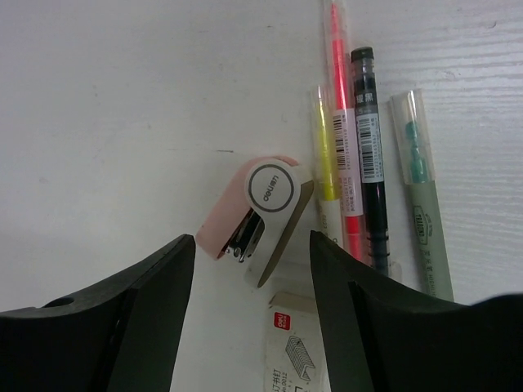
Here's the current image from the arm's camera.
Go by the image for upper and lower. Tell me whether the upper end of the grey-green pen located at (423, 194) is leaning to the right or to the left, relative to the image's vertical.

To the left

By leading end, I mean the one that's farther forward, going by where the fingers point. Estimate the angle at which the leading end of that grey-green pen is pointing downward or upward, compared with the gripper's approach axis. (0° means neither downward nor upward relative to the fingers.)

Upward by 42°

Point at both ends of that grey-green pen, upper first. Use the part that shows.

(404, 92) and (442, 301)

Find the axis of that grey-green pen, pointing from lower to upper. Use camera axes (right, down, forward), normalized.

x=-0.20, y=-0.98, z=-0.02

